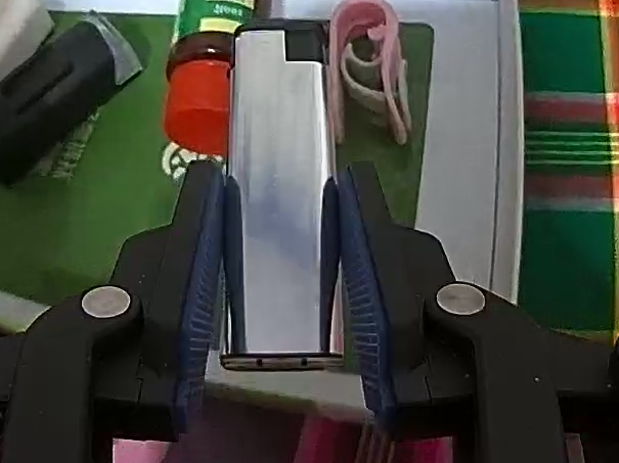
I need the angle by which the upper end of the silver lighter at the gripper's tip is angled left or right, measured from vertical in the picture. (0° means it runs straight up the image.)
0 deg
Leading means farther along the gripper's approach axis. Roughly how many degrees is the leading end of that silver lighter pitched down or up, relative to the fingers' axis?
up by 41 deg
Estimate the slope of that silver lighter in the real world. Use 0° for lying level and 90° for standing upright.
8 deg
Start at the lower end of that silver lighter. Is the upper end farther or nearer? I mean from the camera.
farther
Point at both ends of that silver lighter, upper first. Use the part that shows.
(277,21) and (278,370)
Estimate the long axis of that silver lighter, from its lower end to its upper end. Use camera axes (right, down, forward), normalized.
x=-0.02, y=-0.96, z=0.26
